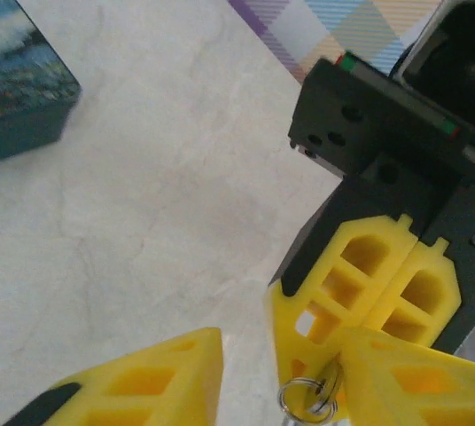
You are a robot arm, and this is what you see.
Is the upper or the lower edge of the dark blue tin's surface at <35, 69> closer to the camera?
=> Lower
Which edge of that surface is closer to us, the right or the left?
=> Left
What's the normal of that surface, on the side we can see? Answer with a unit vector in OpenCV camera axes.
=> [0.55, -0.35, -0.76]
